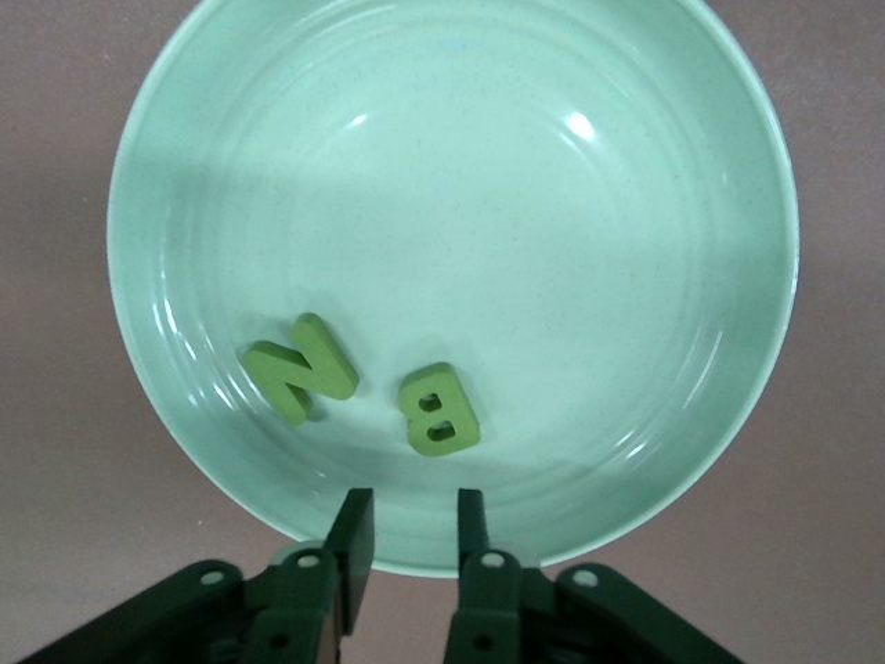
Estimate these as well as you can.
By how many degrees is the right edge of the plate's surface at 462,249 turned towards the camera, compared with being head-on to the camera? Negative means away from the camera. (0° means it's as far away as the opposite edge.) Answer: 1
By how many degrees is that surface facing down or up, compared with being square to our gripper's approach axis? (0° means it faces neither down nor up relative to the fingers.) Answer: 15° down
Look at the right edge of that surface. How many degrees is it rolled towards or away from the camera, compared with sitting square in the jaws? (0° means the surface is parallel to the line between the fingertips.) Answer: 3° towards
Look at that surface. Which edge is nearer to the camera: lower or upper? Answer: upper
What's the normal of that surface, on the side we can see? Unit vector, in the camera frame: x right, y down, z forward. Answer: (-0.05, 0.33, -0.94)
